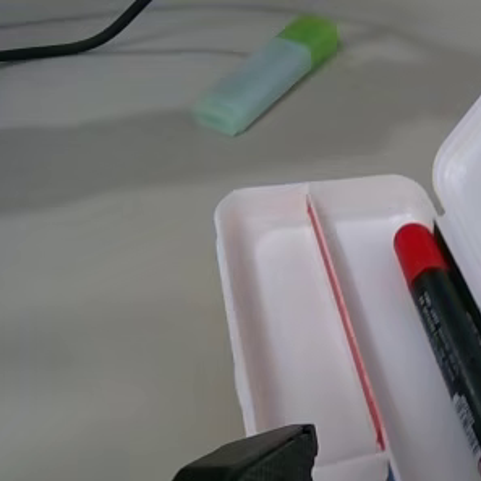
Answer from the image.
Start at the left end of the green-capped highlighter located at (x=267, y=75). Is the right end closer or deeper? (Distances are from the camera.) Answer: deeper
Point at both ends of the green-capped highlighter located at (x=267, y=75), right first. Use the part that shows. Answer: (x=331, y=20) and (x=204, y=129)
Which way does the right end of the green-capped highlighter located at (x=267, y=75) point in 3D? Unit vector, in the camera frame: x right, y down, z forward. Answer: x=0.56, y=-0.63, z=0.54
